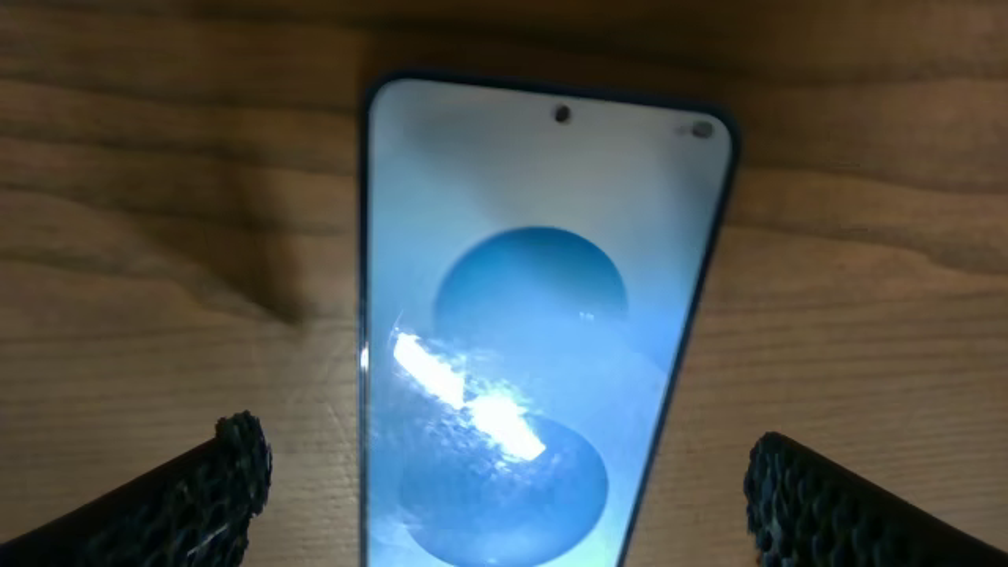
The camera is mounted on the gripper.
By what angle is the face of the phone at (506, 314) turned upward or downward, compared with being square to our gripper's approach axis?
4° up

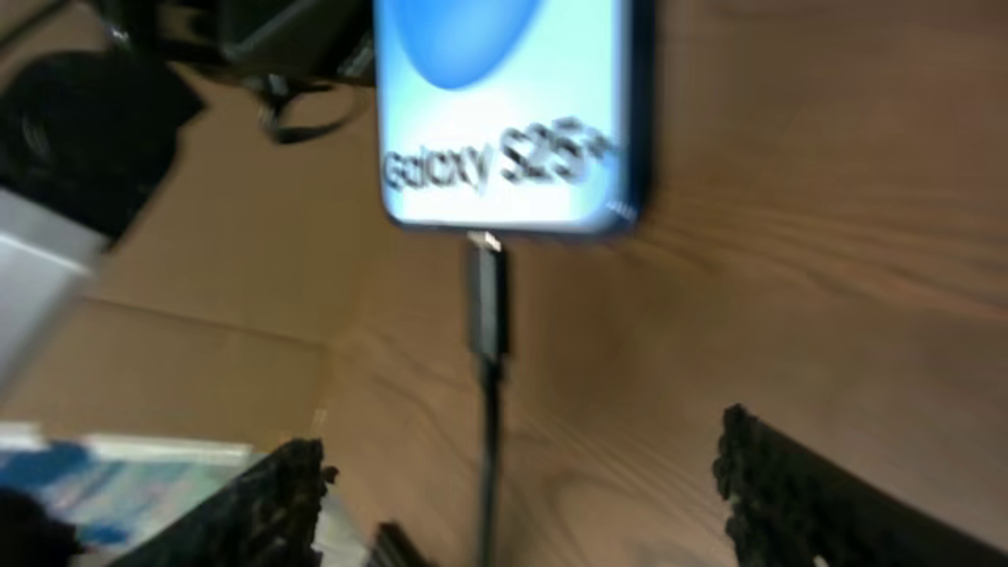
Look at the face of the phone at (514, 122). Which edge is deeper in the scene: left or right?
left

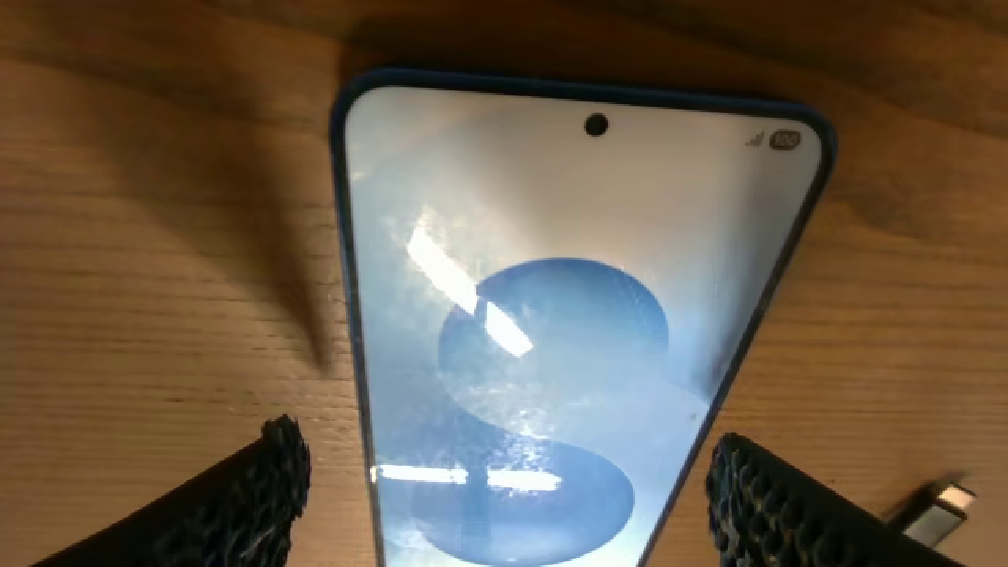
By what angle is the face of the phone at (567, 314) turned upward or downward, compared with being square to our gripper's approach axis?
8° down

